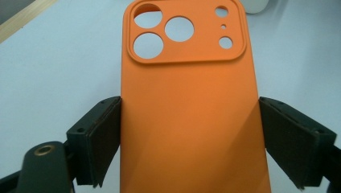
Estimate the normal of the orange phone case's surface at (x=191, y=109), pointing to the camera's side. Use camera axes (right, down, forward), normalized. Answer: [-0.01, -0.19, -0.98]
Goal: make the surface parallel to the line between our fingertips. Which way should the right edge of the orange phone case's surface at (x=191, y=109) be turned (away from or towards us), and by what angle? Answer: 0°
